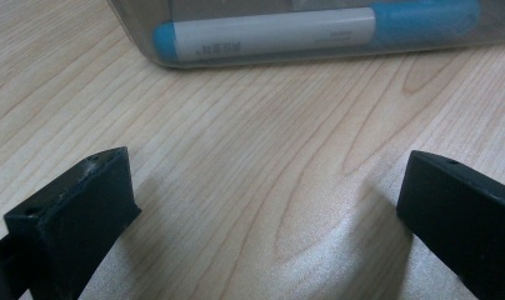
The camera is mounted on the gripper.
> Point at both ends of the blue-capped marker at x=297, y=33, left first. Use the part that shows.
x=153, y=43 and x=477, y=20
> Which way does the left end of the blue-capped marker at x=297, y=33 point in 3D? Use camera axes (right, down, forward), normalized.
x=-0.99, y=0.09, z=-0.09
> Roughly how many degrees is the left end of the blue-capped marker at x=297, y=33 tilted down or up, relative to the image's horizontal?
Down by 4°.
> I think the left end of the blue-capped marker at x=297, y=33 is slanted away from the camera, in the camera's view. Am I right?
No.
